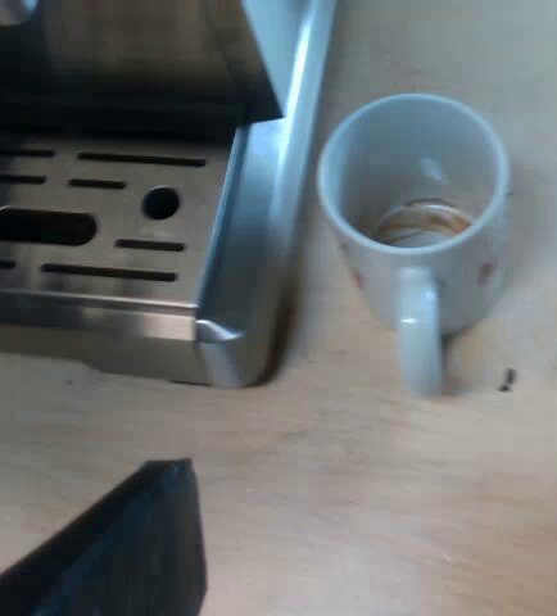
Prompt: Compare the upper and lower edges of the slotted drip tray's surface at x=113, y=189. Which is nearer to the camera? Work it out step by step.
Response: Normal (right, down, forward): (-0.23, -0.42, -0.88)
Result: the lower edge

